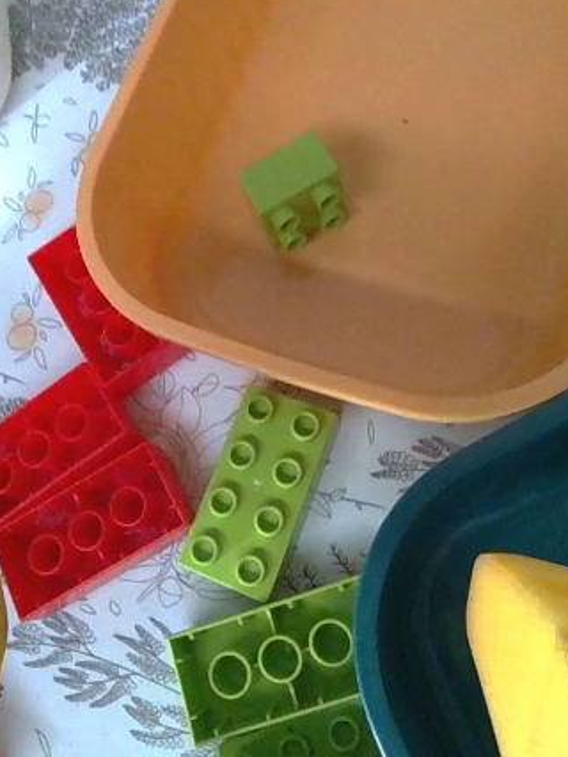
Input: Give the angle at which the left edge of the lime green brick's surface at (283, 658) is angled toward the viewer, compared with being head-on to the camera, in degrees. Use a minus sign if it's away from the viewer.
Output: -6
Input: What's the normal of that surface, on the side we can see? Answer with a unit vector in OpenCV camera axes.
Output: (-0.10, -0.25, -0.96)
